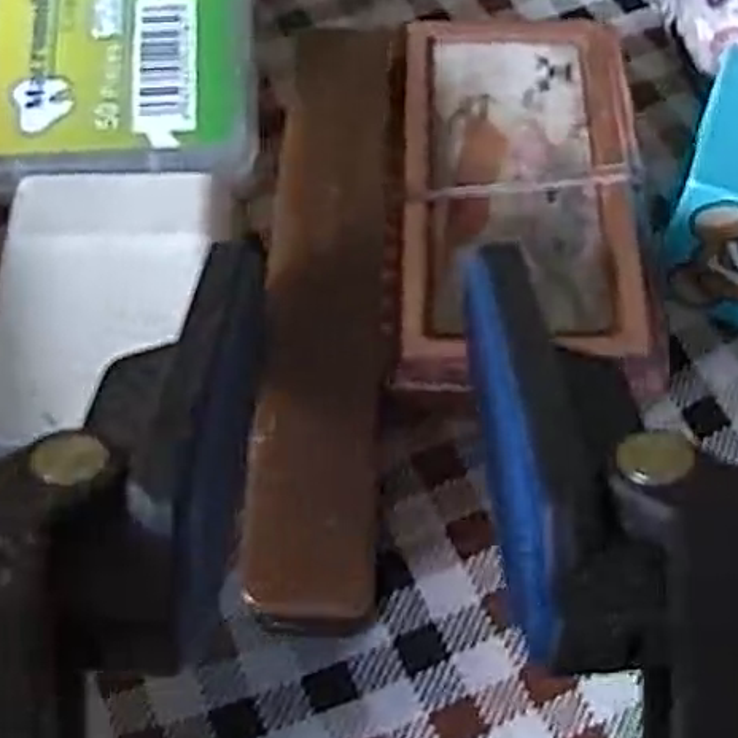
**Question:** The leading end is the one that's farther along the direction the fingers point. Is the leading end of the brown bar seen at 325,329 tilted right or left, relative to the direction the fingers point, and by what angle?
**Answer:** 3 degrees right

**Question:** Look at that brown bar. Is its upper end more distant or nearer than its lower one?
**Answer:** More distant

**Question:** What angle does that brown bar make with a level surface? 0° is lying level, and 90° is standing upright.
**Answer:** 1 degree

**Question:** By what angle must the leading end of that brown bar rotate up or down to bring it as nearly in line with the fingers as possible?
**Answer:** Turn it 30 degrees down

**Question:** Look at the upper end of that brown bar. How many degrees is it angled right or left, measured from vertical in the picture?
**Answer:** 4 degrees right

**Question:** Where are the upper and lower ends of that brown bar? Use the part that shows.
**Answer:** 349,25 and 303,631

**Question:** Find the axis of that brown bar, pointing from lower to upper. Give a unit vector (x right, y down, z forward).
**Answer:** (0.04, -0.91, 0.41)

